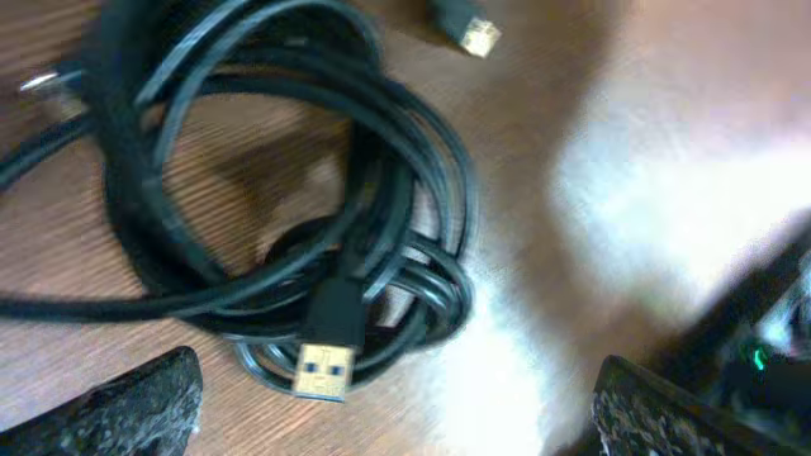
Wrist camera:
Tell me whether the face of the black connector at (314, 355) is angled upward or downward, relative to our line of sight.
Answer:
up
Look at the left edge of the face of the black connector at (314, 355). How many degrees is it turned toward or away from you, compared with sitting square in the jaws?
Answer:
toward by 6°
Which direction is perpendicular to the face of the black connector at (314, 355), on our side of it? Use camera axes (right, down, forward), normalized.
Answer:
[0.11, -0.48, -0.87]
